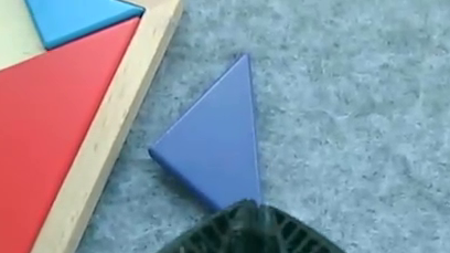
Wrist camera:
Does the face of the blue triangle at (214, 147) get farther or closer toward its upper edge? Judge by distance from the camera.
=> Farther
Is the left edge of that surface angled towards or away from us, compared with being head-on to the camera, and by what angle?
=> Away by 1 deg
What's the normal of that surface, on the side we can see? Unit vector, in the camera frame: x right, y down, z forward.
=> x=0.00, y=-0.28, z=-0.96
